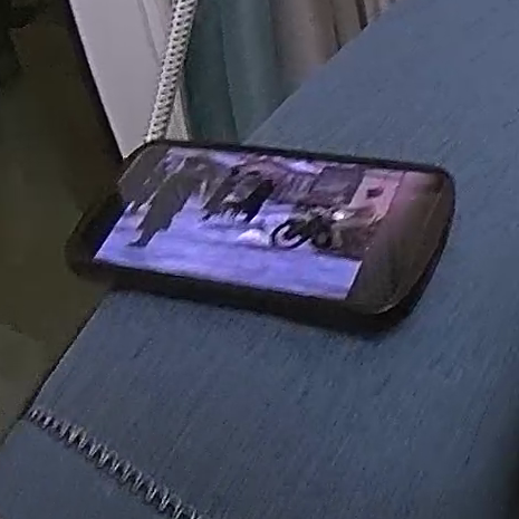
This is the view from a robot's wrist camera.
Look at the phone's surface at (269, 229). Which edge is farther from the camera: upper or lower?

the upper edge

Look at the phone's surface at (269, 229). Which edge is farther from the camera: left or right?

the left edge

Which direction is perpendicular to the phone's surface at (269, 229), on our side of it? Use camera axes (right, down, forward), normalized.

[-0.26, -0.69, -0.68]

